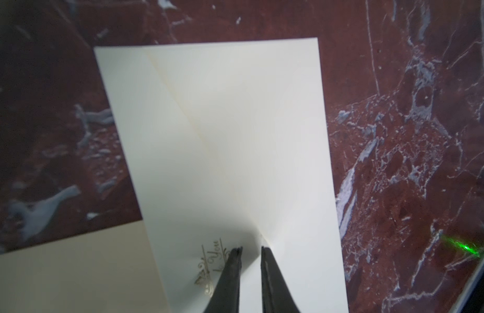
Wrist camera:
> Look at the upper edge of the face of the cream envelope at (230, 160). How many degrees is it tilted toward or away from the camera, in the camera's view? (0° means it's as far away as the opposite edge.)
6° toward
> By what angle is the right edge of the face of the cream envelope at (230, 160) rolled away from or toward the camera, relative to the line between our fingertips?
18° away
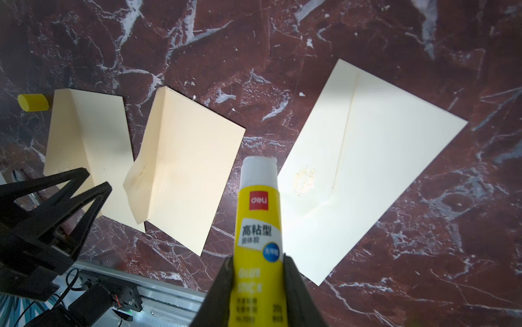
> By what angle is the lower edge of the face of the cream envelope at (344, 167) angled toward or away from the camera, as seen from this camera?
21° away
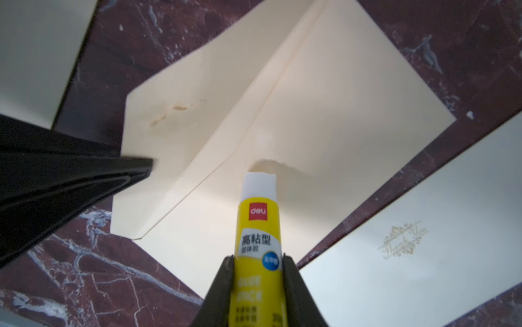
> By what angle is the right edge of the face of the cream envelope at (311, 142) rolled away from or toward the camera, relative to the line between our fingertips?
3° toward
